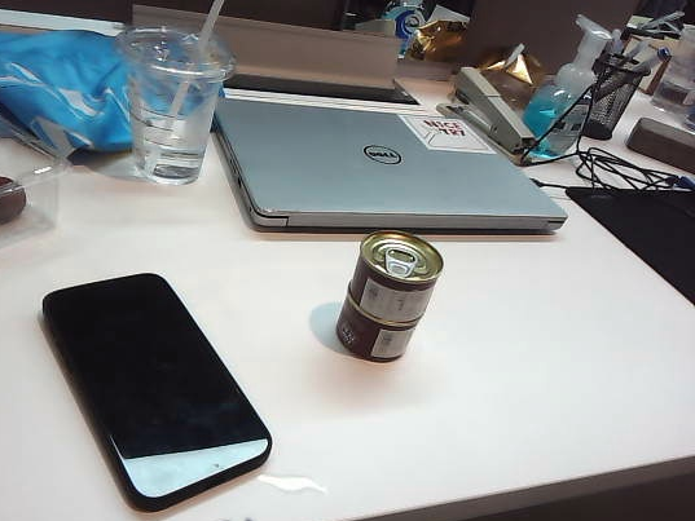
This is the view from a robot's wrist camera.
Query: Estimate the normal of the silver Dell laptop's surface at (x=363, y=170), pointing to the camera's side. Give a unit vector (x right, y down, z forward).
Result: (0.26, -0.79, -0.55)
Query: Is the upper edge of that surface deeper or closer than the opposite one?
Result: Deeper.
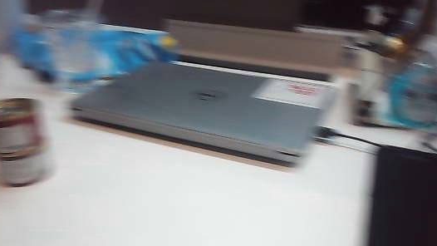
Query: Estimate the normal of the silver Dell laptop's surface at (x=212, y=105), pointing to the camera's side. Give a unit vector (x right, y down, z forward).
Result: (0.03, -0.91, -0.41)
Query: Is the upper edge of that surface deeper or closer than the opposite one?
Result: Deeper.
